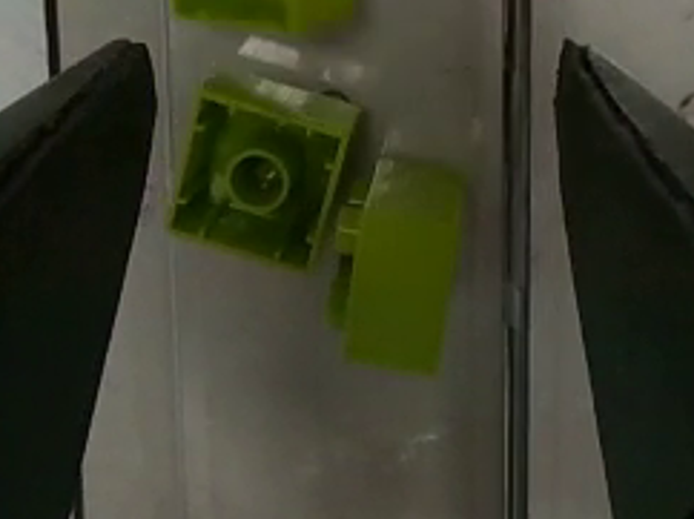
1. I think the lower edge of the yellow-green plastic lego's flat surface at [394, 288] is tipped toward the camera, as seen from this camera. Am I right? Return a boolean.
false
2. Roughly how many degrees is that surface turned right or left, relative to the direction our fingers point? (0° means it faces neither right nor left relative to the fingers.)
2° left
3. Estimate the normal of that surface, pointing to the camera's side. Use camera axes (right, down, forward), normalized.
x=-0.07, y=0.38, z=-0.92
